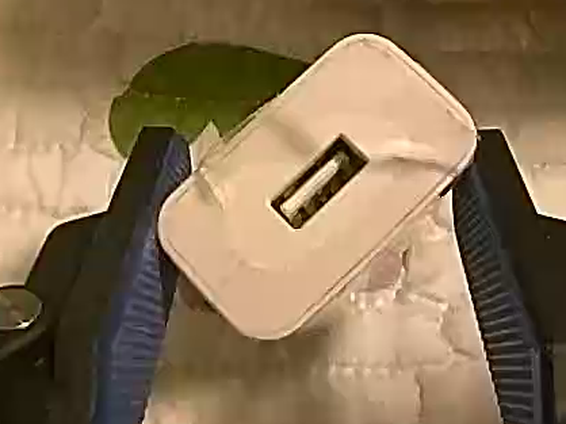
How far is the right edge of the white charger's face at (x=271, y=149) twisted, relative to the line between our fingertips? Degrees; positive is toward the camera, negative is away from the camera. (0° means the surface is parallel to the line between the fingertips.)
-1
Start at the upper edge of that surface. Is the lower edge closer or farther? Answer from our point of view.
Closer
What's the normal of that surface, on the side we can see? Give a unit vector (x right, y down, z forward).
x=-0.02, y=-0.13, z=-0.99
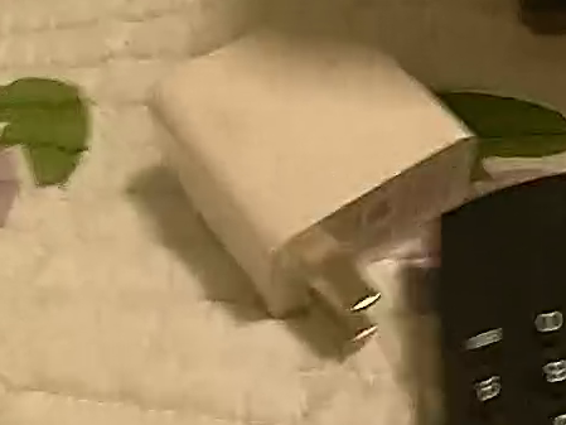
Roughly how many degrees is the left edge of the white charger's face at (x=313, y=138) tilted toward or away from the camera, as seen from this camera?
2 degrees away
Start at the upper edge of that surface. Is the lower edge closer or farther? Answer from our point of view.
Closer
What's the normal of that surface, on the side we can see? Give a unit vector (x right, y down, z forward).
x=-0.06, y=-0.58, z=-0.81
